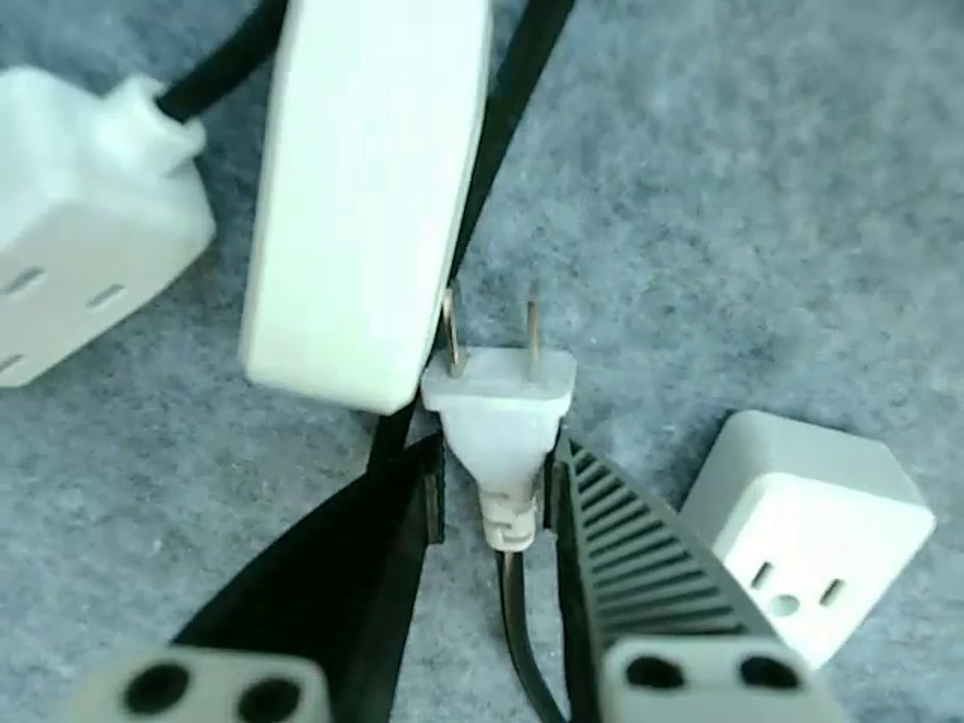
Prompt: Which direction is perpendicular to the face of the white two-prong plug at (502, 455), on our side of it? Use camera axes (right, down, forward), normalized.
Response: (-0.07, 0.62, -0.78)

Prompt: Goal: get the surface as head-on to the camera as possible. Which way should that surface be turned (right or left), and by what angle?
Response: turn it 4 degrees right

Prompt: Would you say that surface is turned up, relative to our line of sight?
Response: no

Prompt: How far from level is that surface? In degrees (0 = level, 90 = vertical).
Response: 7 degrees

